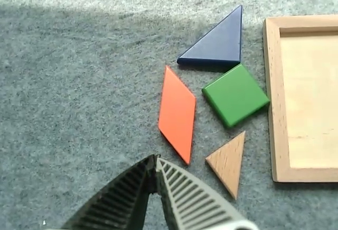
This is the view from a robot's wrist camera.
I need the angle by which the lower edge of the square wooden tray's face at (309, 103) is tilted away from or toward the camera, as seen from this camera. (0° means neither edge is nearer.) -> 15° toward the camera.
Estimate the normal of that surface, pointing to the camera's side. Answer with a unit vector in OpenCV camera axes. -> [-0.04, -0.19, -0.98]
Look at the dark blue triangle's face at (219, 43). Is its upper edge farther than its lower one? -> Yes.
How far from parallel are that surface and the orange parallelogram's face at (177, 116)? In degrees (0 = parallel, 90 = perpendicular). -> 1°.
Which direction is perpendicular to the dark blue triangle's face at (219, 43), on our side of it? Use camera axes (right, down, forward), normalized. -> [-0.07, -0.20, -0.98]
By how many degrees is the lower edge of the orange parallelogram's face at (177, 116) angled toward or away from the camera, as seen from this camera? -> 11° toward the camera.
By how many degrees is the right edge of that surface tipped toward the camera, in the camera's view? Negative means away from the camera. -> 3
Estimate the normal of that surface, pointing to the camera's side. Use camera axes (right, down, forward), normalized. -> [-0.09, -0.20, -0.98]
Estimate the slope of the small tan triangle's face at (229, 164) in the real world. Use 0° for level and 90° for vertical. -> 0°.
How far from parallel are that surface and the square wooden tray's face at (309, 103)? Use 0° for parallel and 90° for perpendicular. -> 2°.
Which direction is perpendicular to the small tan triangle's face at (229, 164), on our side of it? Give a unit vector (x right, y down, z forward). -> [-0.07, -0.20, -0.98]
